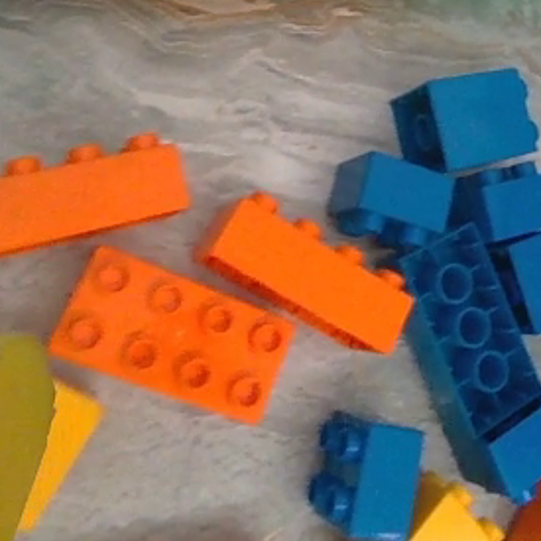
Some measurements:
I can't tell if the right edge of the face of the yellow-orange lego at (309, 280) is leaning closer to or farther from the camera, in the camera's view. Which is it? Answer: farther from the camera
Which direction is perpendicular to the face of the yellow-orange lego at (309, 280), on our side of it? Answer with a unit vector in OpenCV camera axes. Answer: x=0.26, y=-0.01, z=-0.97
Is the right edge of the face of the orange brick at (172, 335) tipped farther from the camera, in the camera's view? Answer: yes
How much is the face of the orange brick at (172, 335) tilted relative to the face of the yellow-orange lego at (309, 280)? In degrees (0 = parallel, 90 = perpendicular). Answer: 0°
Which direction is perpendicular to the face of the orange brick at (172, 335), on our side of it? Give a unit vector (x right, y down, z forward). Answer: x=0.26, y=-0.01, z=-0.97
